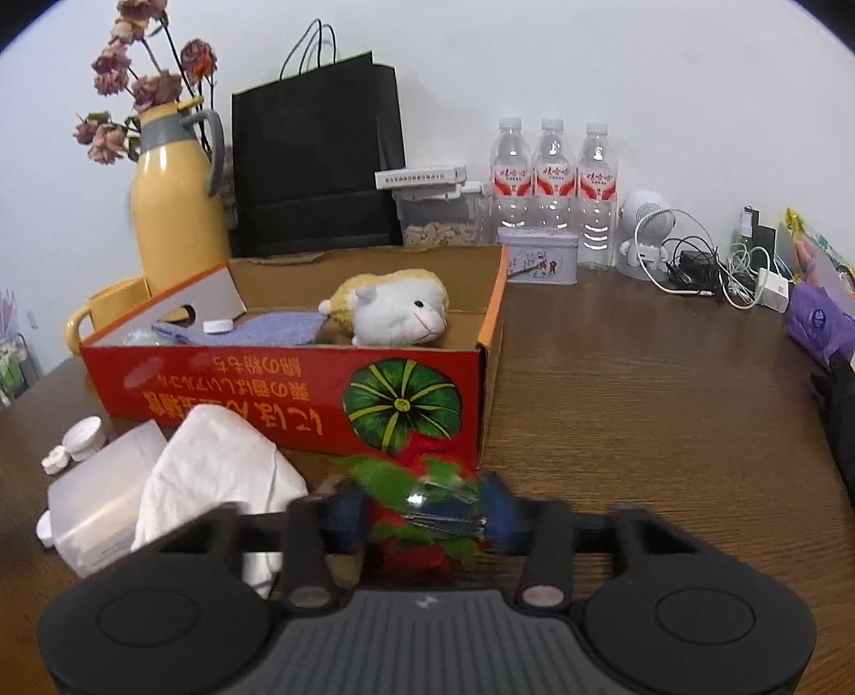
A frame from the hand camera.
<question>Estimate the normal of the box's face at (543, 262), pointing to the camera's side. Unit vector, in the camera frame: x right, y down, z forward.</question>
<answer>x=-0.11, y=0.39, z=-0.92</answer>
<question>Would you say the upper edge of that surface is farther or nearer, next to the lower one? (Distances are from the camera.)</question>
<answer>nearer</answer>
